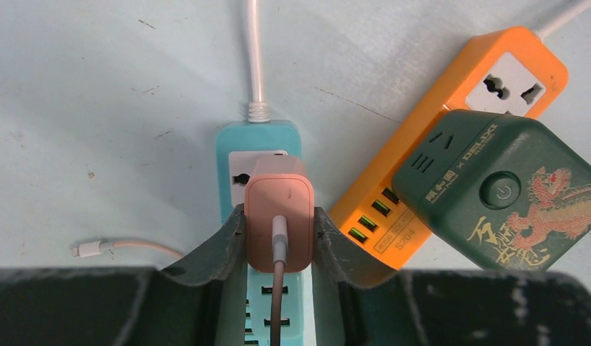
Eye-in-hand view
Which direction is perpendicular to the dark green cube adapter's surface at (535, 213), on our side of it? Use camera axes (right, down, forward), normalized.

x=0.01, y=0.24, z=-0.97

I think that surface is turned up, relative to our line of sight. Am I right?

No

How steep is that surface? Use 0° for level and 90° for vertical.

2 deg

